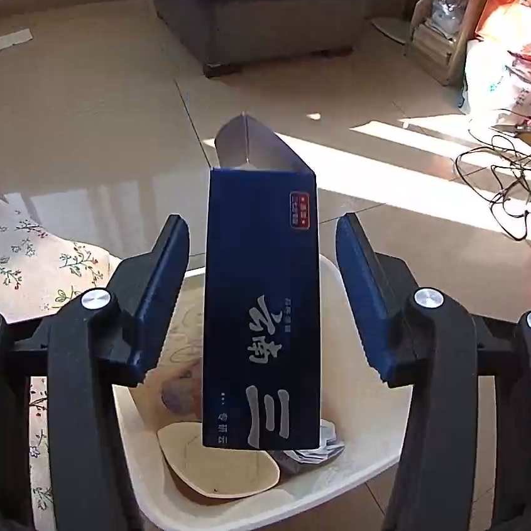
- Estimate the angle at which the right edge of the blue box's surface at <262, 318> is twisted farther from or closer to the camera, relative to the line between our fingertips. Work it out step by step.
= Normal (right, down, forward): [0.07, -0.12, -0.99]
Line between the fingertips: [1.00, 0.00, 0.02]
Result: 3° farther
